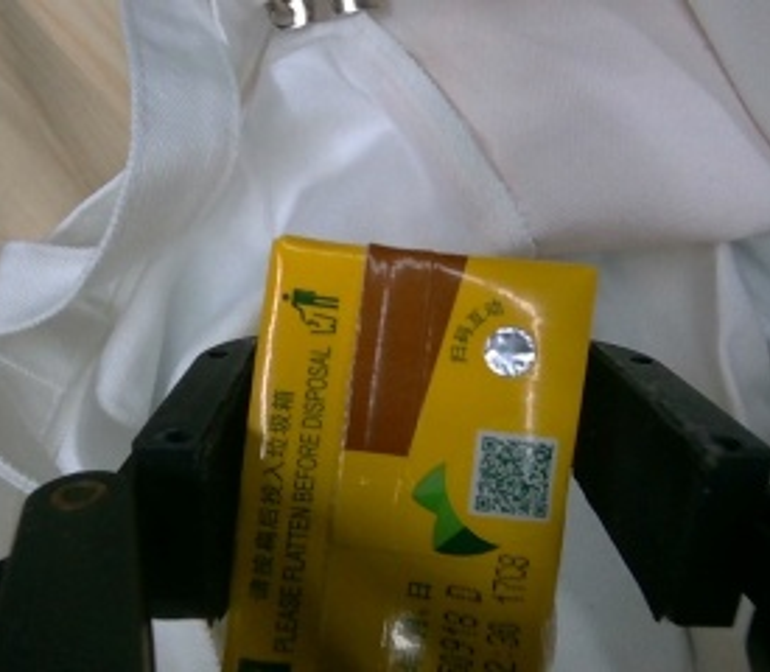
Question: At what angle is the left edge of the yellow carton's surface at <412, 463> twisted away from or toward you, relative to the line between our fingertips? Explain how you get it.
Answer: Normal (right, down, forward): x=-0.03, y=0.04, z=-1.00
Line between the fingertips: x=1.00, y=0.01, z=0.05
Result: 4° away from me

